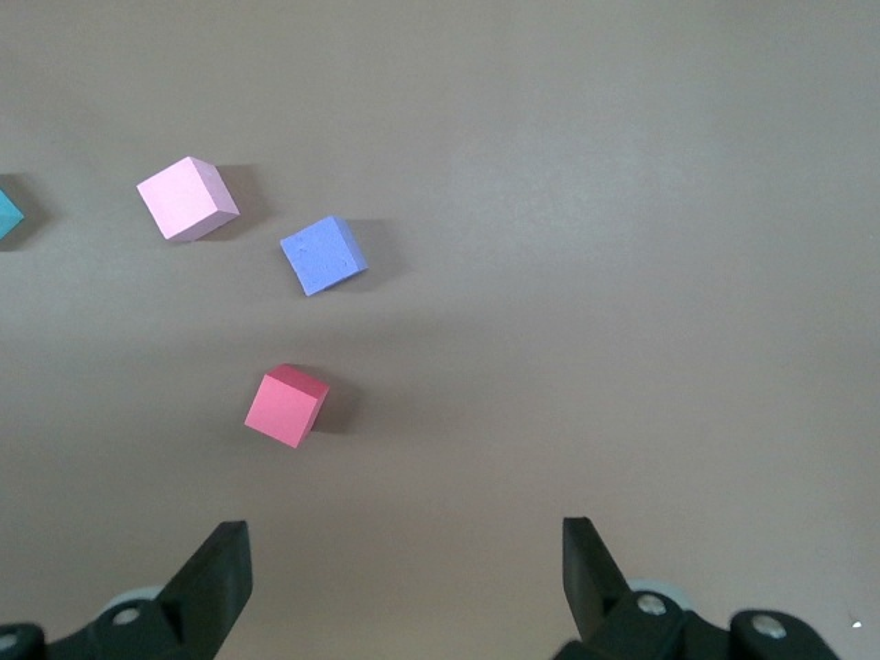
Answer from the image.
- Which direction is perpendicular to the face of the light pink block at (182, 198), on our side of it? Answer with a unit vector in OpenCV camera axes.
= x=-0.06, y=0.13, z=-0.99
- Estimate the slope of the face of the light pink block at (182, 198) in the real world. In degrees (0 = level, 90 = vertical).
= 1°
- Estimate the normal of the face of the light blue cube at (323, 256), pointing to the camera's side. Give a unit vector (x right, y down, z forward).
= x=-0.07, y=0.14, z=-0.99
